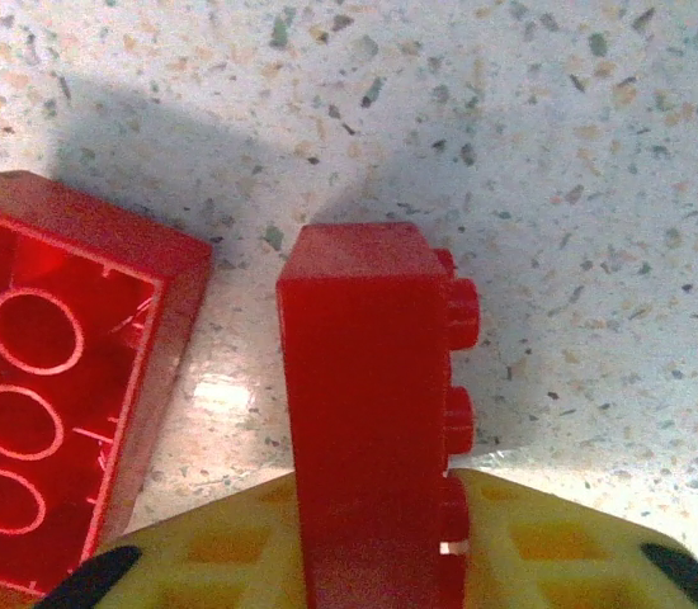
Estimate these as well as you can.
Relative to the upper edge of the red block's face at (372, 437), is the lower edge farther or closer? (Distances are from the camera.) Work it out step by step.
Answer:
Normal (right, down, forward): x=0.02, y=0.32, z=-0.95
Result: Farther.
